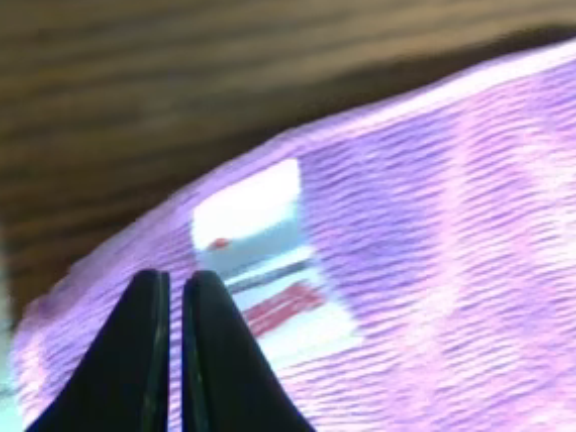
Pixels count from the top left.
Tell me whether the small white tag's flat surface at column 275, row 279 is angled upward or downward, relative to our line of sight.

down

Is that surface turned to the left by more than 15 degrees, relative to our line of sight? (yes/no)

no

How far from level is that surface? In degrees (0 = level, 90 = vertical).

1 degree

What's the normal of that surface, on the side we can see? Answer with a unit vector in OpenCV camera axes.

(0.42, 0.21, -0.88)

